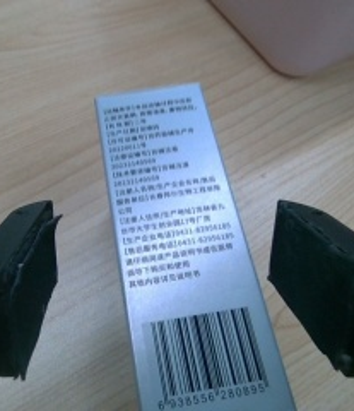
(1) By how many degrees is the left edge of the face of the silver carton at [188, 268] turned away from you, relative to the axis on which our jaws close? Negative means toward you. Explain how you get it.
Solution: Normal (right, down, forward): x=0.11, y=-0.40, z=-0.91
Line between the fingertips: x=0.99, y=0.00, z=0.14
Result: 1
